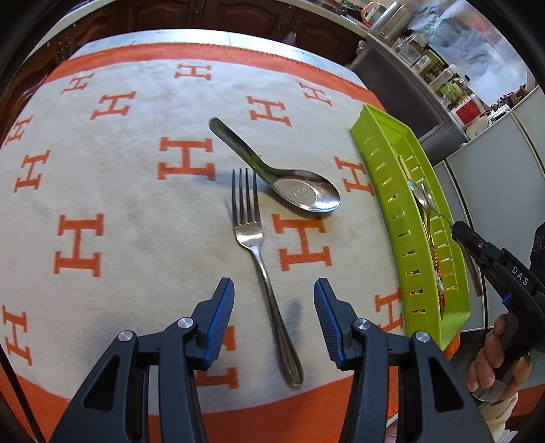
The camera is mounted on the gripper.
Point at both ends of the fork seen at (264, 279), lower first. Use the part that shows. (298, 386) and (233, 169)
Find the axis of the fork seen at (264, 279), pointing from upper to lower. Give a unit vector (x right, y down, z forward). (0.29, 0.91, -0.29)
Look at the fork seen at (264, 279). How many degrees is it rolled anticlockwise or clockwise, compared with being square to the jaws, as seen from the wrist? Anticlockwise by 19°.
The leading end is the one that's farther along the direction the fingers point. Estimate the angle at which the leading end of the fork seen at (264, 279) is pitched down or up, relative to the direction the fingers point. Up by 60°.
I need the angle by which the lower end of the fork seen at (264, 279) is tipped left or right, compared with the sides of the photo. Right by 17°.
